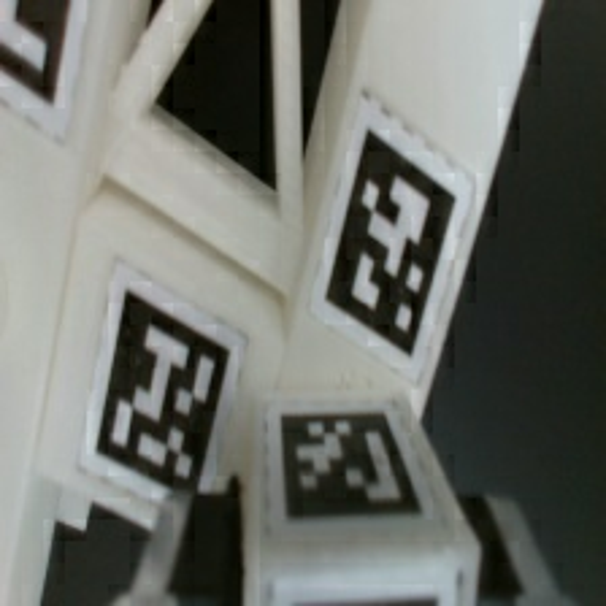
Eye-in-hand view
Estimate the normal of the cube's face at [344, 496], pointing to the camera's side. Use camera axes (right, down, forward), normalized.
x=0.05, y=-0.96, z=-0.27
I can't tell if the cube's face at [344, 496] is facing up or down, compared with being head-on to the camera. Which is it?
Up.
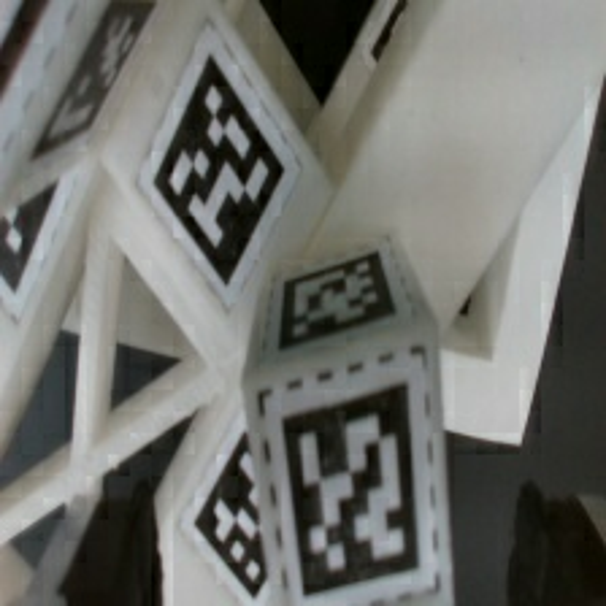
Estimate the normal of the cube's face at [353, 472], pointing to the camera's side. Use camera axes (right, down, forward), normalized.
x=-0.02, y=0.34, z=-0.94
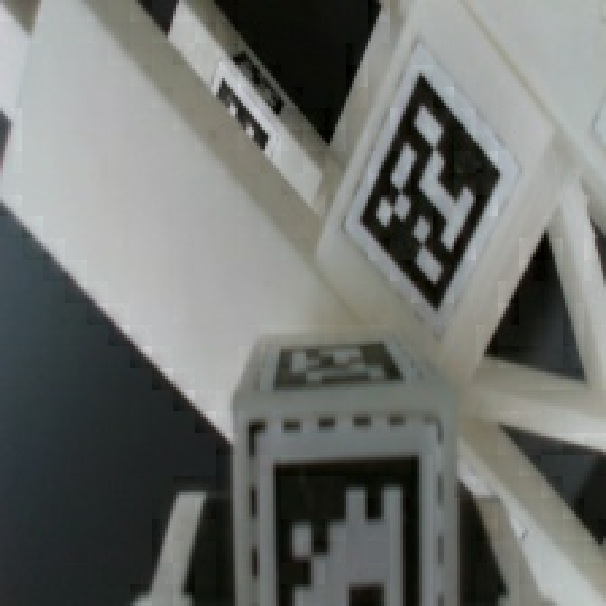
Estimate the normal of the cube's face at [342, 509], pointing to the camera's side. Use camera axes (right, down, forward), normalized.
x=-0.01, y=0.12, z=-0.99
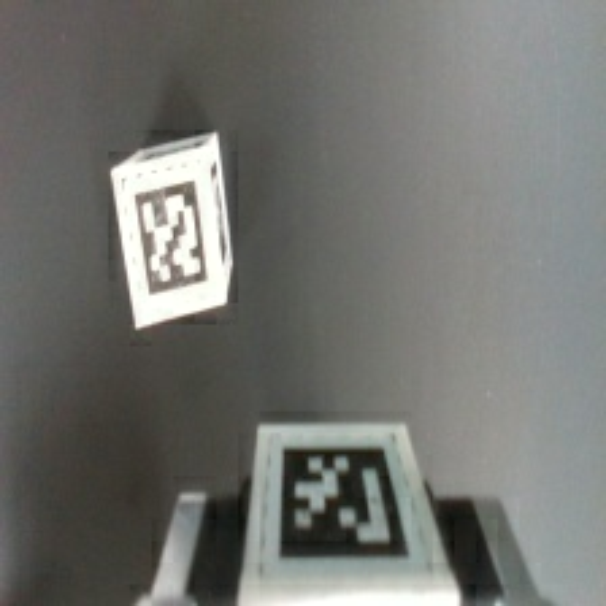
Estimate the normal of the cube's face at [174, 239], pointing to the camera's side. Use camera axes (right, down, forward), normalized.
x=0.13, y=0.30, z=-0.94
